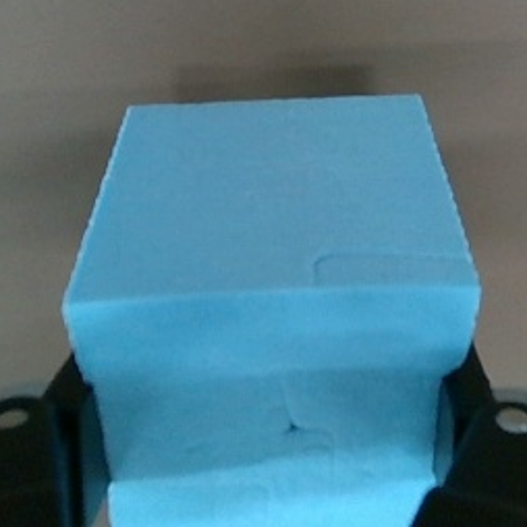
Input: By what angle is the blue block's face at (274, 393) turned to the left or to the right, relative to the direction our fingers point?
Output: 5° to the right
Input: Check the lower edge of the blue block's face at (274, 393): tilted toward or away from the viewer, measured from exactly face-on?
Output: away from the viewer
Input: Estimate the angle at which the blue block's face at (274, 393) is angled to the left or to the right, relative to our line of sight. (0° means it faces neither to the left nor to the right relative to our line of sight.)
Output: 3° to the right
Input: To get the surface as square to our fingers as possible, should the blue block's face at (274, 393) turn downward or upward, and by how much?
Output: turn it 20° upward
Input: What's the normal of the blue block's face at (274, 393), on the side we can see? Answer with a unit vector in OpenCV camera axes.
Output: (0.02, 0.65, -0.76)
